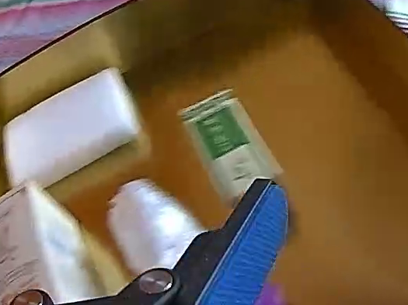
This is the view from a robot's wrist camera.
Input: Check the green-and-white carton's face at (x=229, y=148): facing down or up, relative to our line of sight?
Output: Up
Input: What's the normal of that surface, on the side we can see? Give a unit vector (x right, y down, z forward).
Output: [-0.33, -0.56, -0.76]
